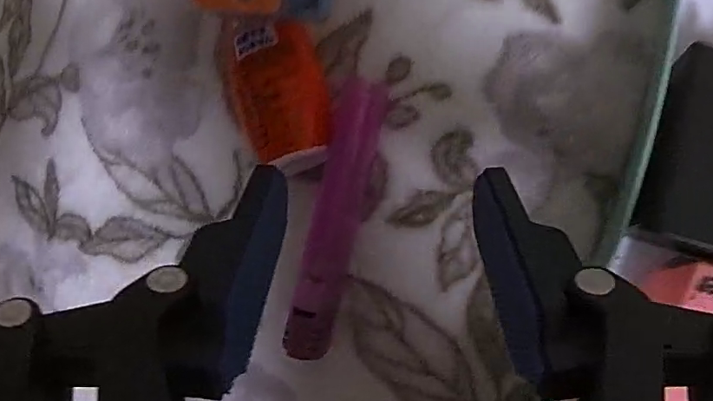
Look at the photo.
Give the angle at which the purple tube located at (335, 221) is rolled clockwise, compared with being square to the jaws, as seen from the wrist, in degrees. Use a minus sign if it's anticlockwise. 15
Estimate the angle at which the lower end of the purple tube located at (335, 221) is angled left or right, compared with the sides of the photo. 14 deg left
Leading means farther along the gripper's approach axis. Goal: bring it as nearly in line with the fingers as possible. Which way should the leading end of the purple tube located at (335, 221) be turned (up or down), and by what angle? Turn it 58 deg down
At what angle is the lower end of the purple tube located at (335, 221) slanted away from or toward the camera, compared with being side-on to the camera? 3 deg away
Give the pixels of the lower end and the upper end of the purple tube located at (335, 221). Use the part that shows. (302, 360) and (369, 80)
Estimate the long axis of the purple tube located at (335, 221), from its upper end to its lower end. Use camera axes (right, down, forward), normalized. (-0.23, 0.97, 0.00)
